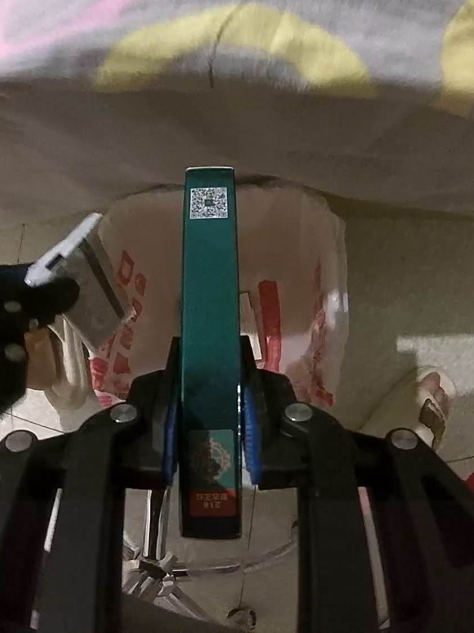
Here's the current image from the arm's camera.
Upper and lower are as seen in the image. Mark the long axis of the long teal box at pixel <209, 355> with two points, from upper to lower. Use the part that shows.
<210, 166> and <208, 540>

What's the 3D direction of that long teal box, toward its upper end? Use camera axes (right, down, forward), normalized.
(-0.02, -0.97, 0.24)

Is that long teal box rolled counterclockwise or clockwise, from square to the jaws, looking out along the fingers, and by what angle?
0°.

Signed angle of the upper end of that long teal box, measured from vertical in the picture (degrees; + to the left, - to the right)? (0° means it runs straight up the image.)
0

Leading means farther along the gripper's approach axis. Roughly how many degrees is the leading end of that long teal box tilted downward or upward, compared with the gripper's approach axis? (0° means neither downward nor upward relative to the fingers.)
Up by 53°.

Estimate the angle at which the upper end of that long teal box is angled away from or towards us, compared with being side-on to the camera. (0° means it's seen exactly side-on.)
Away by 10°.

